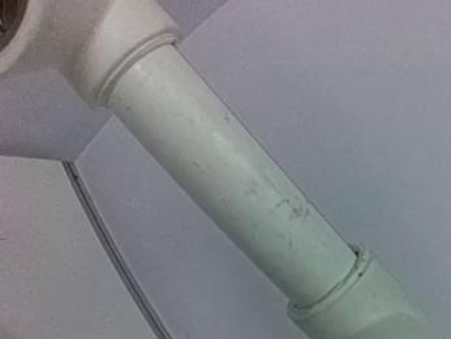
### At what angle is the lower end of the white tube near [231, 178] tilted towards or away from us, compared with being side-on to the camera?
1 degree away

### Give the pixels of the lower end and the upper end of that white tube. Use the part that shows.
[332, 288] and [131, 65]

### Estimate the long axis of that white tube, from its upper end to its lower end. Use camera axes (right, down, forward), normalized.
(0.67, 0.74, 0.00)

